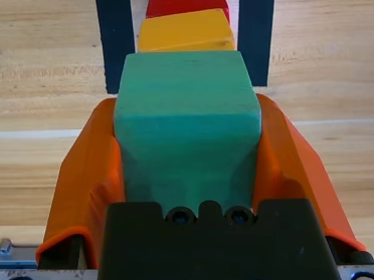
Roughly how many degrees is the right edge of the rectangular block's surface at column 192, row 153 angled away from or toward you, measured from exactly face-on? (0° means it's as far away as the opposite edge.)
away by 2°
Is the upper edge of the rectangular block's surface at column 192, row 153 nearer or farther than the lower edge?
nearer
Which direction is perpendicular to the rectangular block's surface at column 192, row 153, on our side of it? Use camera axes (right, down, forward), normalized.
x=0.01, y=0.60, z=-0.80
